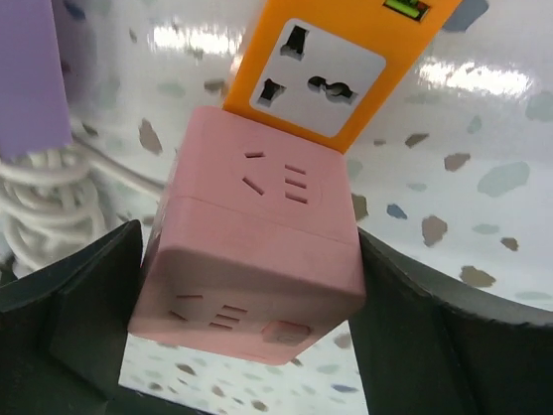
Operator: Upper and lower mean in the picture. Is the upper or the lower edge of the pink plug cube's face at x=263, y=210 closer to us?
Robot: Lower
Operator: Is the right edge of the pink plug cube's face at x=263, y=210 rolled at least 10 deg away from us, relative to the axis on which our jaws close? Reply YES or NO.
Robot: YES
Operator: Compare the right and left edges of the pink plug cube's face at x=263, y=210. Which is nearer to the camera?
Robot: Left
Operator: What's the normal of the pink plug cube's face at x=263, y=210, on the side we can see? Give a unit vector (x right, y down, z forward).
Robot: (0.40, -0.58, -0.71)
